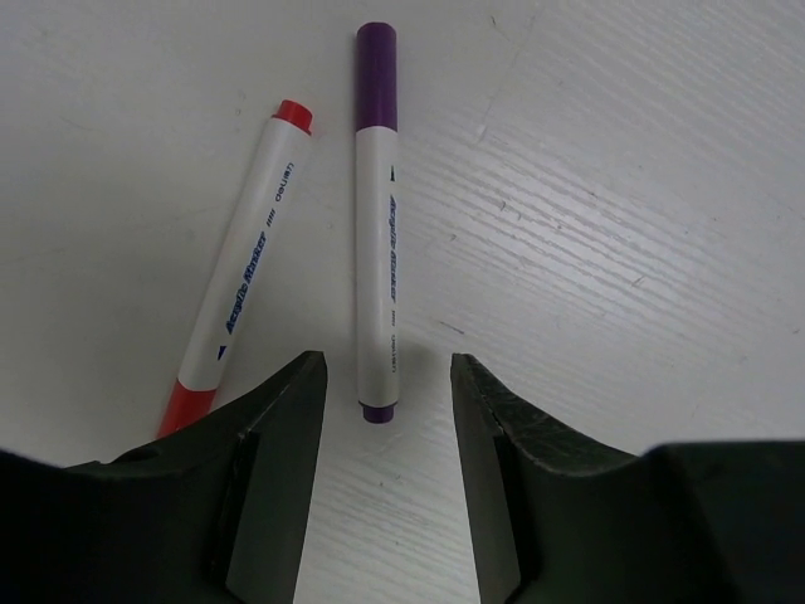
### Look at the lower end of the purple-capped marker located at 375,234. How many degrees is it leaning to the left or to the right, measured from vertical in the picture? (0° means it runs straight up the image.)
0 degrees

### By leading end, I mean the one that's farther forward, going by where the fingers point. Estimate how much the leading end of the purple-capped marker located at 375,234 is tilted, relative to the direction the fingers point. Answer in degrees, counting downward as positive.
-47

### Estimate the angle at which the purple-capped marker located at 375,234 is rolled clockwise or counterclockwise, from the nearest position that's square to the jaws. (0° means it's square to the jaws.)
1 degree CW

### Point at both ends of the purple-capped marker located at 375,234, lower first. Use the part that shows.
375,423 and 376,23

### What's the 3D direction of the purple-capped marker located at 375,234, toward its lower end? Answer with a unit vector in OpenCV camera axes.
x=-0.01, y=0.99, z=0.13

